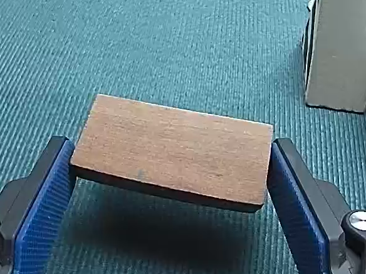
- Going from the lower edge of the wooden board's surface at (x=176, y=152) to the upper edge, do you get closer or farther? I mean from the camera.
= farther
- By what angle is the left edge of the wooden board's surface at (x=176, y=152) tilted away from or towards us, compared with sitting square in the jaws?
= 1 degree away
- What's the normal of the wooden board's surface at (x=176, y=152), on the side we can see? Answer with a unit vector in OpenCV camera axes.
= x=0.02, y=-0.44, z=-0.90
